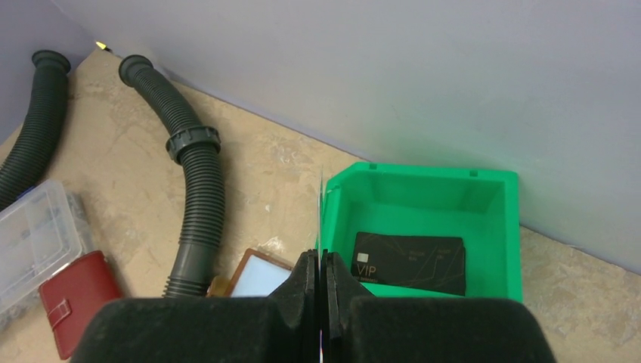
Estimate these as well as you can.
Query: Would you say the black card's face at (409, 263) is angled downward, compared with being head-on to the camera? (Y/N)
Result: N
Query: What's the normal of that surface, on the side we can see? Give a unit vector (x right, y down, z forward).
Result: (-0.21, -0.44, -0.87)
